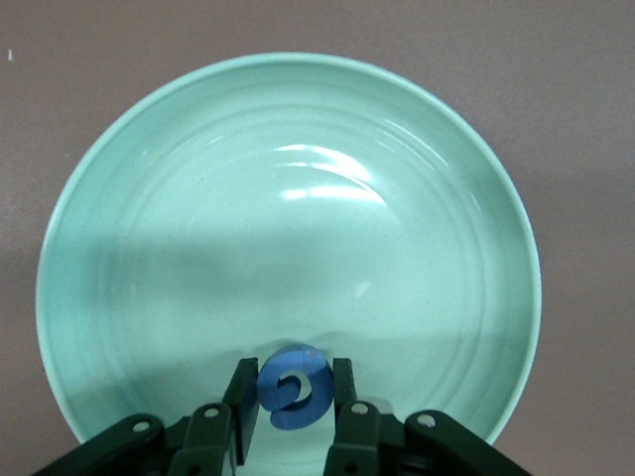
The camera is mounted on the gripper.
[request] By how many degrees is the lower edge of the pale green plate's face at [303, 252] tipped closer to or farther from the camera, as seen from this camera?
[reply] 7 degrees farther
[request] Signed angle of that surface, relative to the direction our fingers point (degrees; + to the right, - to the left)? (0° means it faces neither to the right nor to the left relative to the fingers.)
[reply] 2
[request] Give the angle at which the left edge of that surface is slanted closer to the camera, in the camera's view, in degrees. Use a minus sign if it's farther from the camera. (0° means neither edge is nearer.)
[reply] 0
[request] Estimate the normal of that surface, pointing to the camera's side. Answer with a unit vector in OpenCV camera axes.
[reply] x=0.03, y=0.09, z=-1.00
